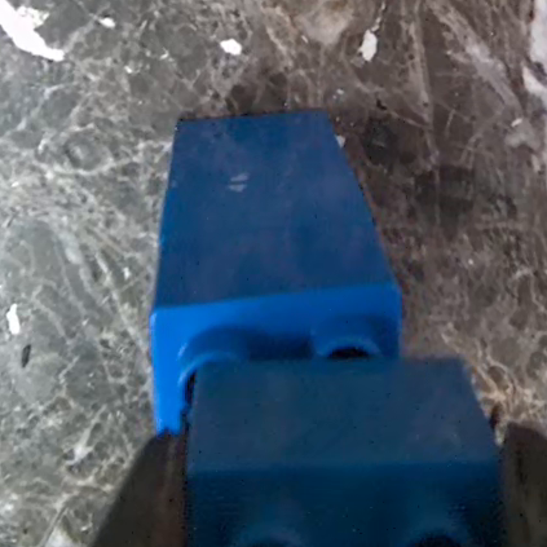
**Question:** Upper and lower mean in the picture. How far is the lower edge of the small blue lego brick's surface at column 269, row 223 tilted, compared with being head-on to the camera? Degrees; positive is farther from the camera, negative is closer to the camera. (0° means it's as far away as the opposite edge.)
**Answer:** -66

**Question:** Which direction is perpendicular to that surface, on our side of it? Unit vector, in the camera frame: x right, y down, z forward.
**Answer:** x=-0.04, y=-0.89, z=-0.44

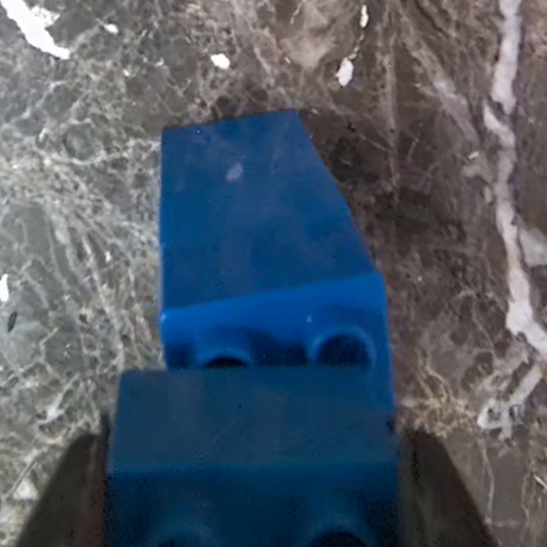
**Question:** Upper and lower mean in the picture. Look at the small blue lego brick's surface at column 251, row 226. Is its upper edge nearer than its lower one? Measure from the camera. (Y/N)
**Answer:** N

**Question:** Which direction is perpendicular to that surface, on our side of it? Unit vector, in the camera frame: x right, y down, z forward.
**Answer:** x=-0.11, y=-0.87, z=-0.47

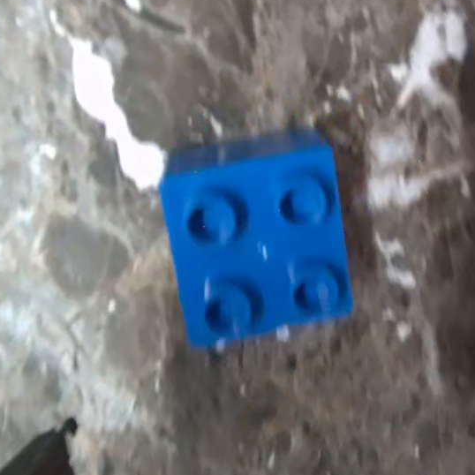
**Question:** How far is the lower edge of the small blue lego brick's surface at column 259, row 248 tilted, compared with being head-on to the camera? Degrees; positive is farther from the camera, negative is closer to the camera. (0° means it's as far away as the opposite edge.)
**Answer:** 19

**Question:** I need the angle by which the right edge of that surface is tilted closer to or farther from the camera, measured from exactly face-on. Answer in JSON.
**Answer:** {"direction": "farther", "degrees": 5}

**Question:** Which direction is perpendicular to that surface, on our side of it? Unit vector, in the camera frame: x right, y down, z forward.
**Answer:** x=0.05, y=0.32, z=-0.95

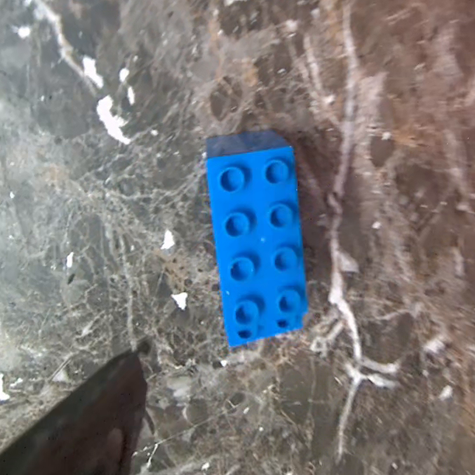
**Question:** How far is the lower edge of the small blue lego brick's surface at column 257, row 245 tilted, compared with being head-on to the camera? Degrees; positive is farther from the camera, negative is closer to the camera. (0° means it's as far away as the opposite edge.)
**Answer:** 20

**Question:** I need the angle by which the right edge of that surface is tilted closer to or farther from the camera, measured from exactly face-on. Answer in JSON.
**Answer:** {"direction": "farther", "degrees": 8}

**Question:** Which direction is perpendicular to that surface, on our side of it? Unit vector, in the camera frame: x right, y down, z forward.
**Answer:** x=0.09, y=0.32, z=-0.94

